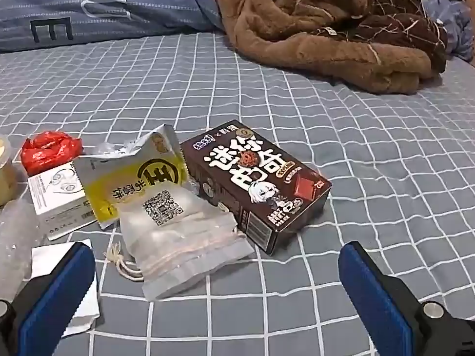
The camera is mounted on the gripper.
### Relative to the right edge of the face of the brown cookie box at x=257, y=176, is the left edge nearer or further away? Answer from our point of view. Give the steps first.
Normal (right, down, forward): x=0.07, y=-0.70, z=-0.71
Result: Nearer.

